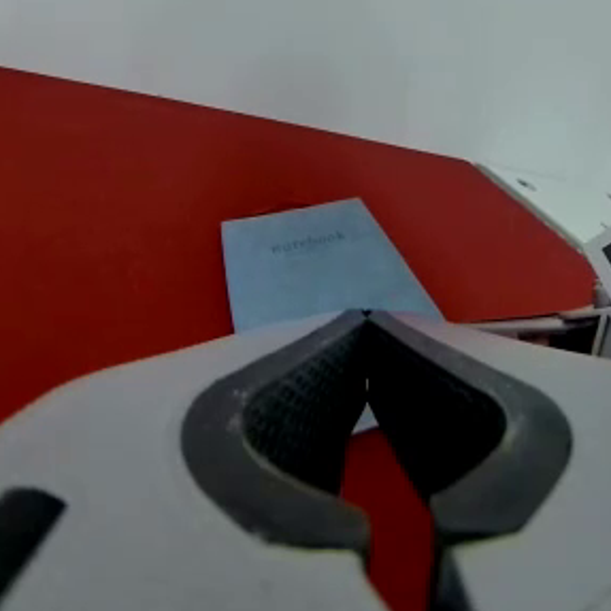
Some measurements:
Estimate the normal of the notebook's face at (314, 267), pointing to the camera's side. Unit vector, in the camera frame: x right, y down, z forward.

x=-0.02, y=-0.57, z=-0.82

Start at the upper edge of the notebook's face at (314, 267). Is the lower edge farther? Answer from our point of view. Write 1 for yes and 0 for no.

0

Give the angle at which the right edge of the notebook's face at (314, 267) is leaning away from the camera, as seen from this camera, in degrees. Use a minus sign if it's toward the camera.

0

